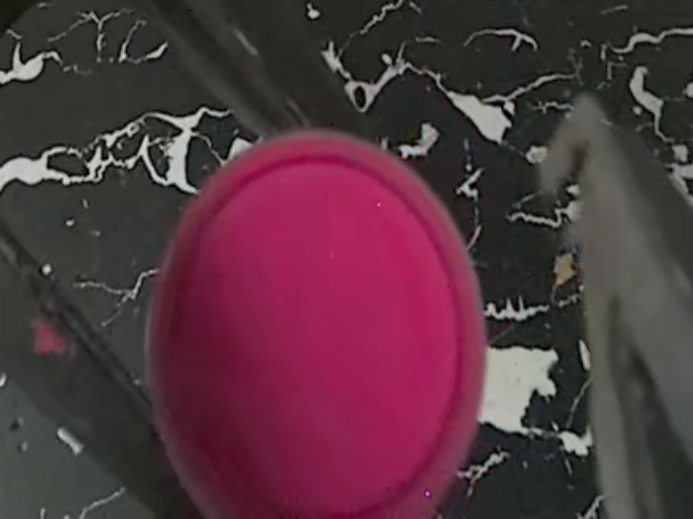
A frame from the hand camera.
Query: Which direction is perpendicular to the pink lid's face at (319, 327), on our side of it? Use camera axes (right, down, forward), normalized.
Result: [0.00, -0.10, -0.99]
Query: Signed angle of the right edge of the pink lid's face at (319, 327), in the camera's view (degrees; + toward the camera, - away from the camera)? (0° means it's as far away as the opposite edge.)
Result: 1
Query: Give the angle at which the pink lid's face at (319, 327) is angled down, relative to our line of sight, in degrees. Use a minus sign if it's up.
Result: -3
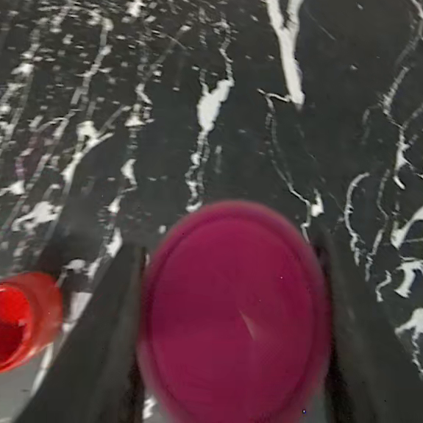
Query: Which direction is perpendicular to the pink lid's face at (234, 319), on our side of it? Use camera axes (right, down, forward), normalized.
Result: [-0.14, -0.08, -0.99]
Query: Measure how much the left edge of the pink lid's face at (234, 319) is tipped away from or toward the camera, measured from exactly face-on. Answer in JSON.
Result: {"direction": "away", "degrees": 6}
